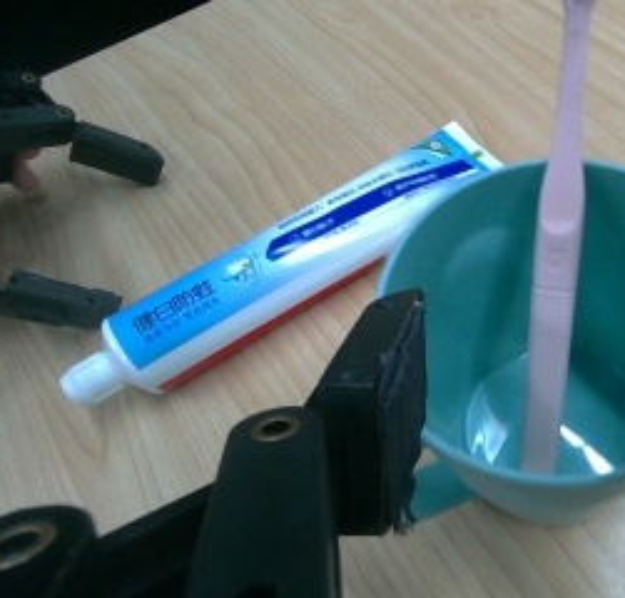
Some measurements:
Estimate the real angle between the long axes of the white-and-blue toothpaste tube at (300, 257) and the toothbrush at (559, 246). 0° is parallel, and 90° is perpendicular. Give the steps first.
Ends: right (483, 136); left (77, 404)
Axis, left to right (right, down, forward): x=0.80, y=-0.59, z=0.11
Other ends: upper (579, 0); lower (540, 472)
Other axis, lower to upper: x=-0.04, y=-0.96, z=-0.27
Result: 60°
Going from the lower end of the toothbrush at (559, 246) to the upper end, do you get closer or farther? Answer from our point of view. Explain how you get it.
Ends: upper (579, 0); lower (540, 472)
Axis, lower to upper (right, down, forward): x=-0.04, y=-0.96, z=-0.27
Result: closer
